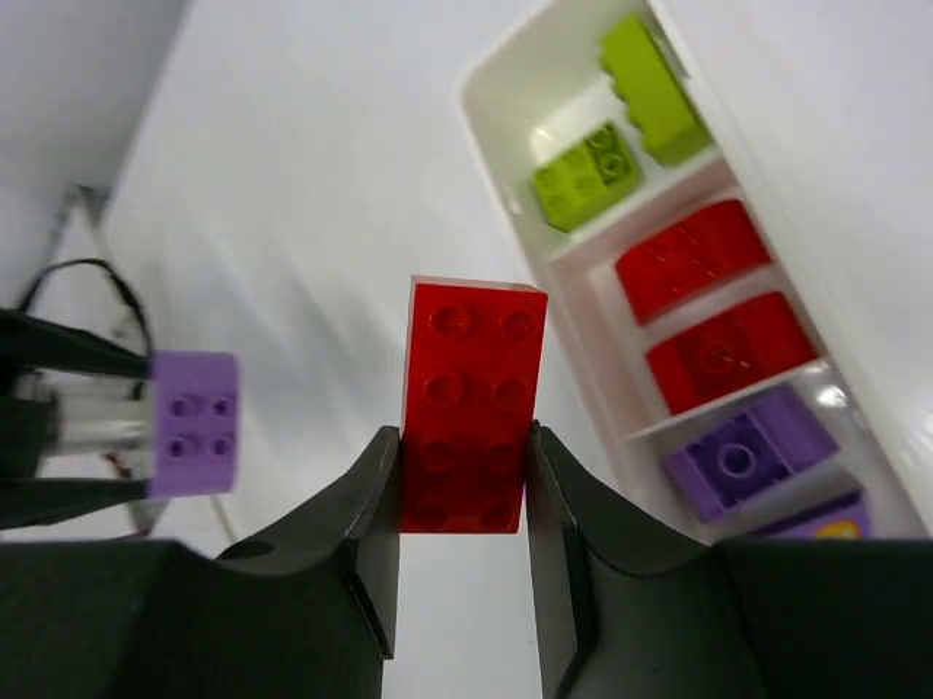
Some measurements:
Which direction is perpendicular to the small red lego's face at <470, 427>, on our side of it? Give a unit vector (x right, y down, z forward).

(0.08, 0.19, -0.98)

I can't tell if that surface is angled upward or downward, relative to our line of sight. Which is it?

Down.

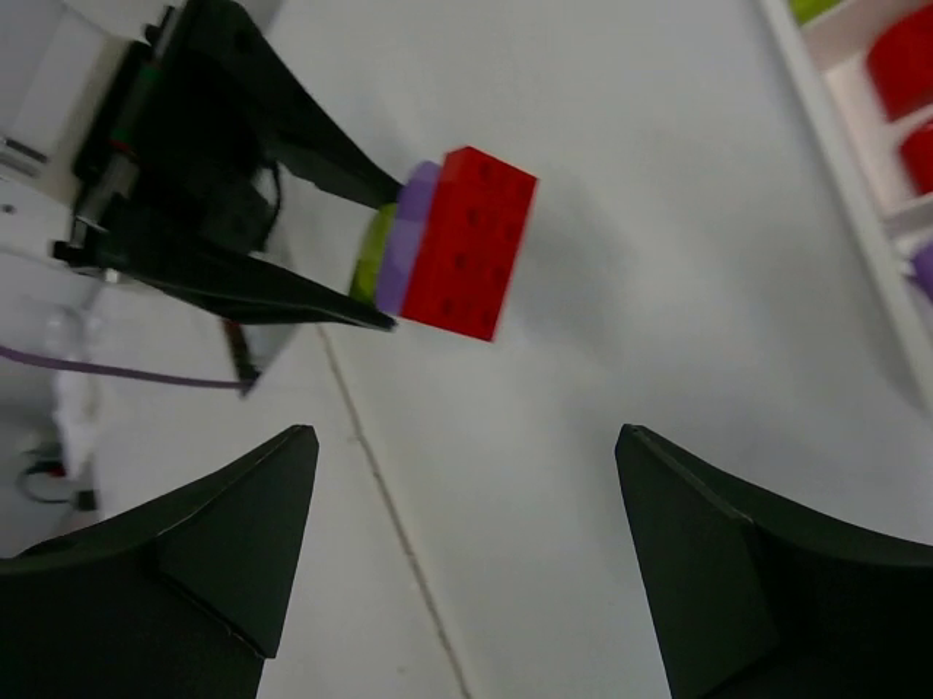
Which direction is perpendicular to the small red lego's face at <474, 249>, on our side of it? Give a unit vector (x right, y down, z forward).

(0.35, 0.13, -0.93)

